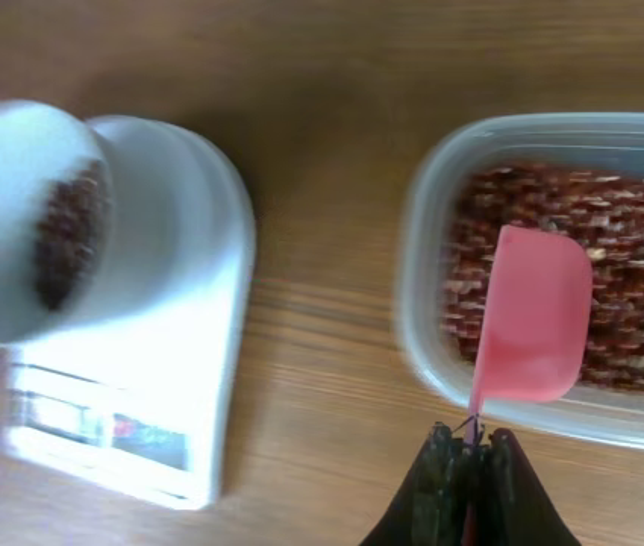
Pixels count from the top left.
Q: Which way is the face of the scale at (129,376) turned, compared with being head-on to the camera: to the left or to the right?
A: to the left
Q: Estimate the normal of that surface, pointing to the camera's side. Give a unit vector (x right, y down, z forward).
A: (-0.55, 0.04, -0.83)
